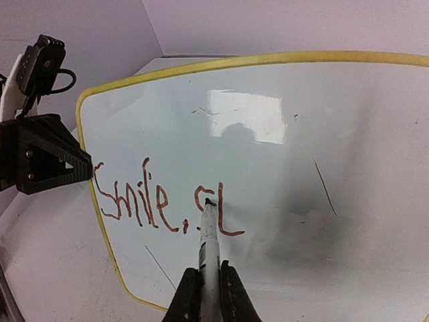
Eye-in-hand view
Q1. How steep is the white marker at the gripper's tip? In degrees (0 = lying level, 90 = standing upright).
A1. 30 degrees

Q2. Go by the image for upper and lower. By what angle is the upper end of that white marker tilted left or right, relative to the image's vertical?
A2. left by 2 degrees

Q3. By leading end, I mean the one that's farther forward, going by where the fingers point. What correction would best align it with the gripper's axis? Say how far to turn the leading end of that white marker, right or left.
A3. turn it right by 1 degree

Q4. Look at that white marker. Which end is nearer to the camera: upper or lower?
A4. the lower end

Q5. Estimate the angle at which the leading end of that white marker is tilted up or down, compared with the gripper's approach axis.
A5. down by 10 degrees

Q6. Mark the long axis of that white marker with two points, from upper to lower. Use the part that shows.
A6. (x=207, y=198) and (x=211, y=321)

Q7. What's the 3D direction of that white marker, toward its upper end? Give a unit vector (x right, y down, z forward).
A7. x=-0.04, y=-0.28, z=0.96

